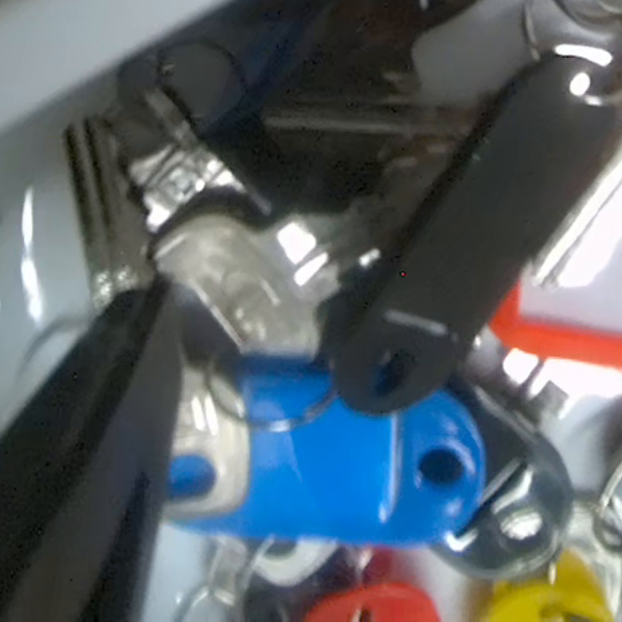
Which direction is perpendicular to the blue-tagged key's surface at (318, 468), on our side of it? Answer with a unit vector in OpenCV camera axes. x=-0.05, y=0.59, z=-0.81
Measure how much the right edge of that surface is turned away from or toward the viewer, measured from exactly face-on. 3 degrees toward the viewer
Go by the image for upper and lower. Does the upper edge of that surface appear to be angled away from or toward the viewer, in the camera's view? toward the viewer
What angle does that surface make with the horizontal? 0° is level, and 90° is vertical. 4 degrees
